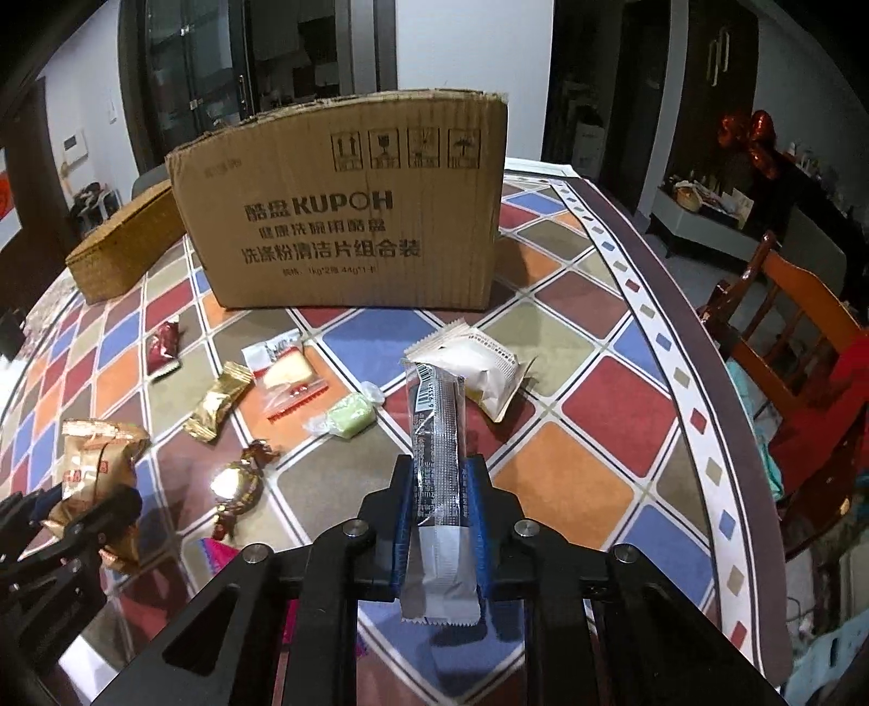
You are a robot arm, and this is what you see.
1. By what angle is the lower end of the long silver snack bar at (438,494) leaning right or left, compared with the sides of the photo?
2 deg right
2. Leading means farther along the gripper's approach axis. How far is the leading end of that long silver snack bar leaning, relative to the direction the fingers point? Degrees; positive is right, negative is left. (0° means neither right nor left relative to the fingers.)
-2
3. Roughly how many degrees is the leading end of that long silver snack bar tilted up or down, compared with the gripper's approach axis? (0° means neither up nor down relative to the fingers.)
35 deg up
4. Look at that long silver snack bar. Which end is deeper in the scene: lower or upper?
The upper end
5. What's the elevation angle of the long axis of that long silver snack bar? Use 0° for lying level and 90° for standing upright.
1 deg
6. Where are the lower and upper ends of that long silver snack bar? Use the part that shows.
(443,625) and (434,359)
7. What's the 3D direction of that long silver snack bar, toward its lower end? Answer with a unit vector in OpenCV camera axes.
(0.02, 0.72, -0.69)
